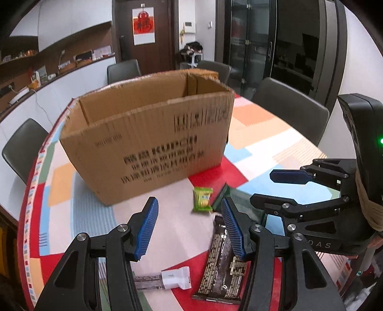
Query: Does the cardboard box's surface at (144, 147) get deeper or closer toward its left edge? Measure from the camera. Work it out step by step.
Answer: Normal (right, down, forward): [0.44, 0.64, -0.63]
Result: Closer
